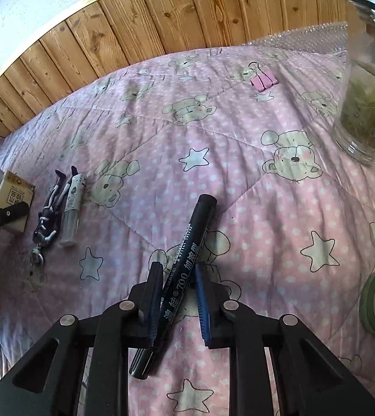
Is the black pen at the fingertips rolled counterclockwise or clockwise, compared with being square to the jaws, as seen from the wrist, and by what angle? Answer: 23° CW
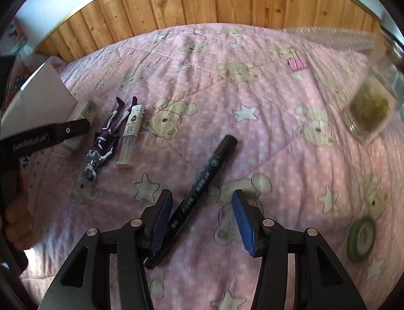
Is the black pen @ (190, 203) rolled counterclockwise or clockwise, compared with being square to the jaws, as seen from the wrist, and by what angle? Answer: 35° CW
